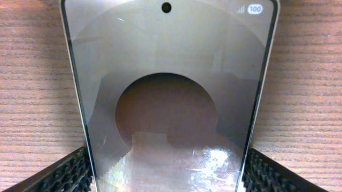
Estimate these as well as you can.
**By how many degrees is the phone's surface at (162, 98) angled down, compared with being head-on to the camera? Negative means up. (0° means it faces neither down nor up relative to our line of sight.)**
23

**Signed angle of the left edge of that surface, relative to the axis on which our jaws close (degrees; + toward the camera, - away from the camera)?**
1

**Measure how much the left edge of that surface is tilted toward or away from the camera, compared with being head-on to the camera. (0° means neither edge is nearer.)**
Away from the camera by 3 deg.

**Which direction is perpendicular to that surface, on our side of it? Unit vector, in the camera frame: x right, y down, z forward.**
x=0.00, y=0.38, z=-0.93

